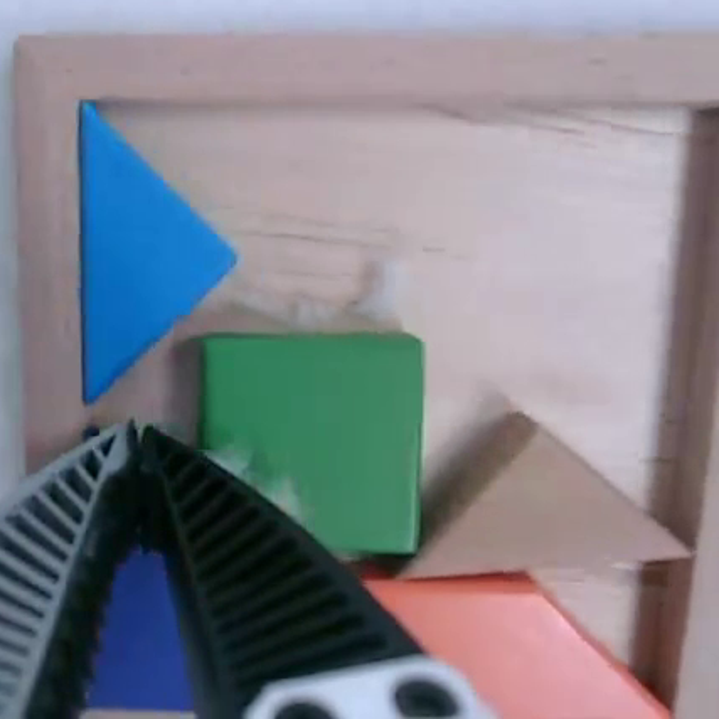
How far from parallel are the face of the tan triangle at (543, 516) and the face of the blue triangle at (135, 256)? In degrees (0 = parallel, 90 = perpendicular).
5 degrees.

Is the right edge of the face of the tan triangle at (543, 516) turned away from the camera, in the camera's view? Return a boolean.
True

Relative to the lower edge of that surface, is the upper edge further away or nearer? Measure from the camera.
Nearer.

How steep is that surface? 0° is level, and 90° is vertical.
3 degrees.

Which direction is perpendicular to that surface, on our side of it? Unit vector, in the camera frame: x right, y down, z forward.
(0.22, 0.13, -0.97)

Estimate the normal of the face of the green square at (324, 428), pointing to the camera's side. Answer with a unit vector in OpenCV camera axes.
(0.19, 0.15, -0.97)

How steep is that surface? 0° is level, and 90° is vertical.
2 degrees.

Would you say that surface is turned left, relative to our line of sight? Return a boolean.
False

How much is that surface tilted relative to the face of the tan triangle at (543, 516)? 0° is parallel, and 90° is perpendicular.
2 degrees.

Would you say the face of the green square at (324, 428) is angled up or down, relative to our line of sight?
Down.

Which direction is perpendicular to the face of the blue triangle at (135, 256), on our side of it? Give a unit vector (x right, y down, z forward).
(0.16, 0.18, -0.97)

